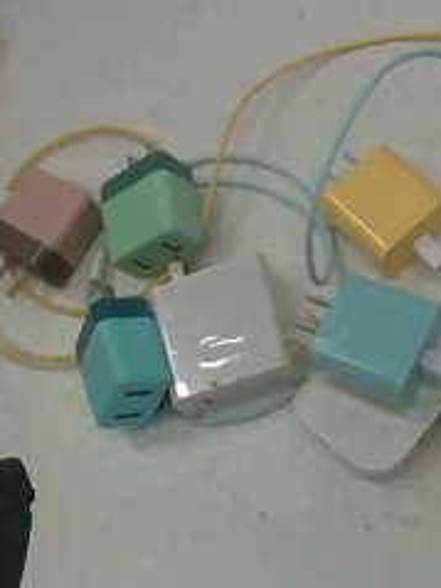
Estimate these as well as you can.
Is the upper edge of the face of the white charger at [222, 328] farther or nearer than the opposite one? farther
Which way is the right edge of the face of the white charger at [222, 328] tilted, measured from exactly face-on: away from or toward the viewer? toward the viewer
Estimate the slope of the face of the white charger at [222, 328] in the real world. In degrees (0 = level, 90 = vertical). 2 degrees
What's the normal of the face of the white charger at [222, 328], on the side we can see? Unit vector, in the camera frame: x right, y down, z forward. (-0.27, -0.37, -0.89)
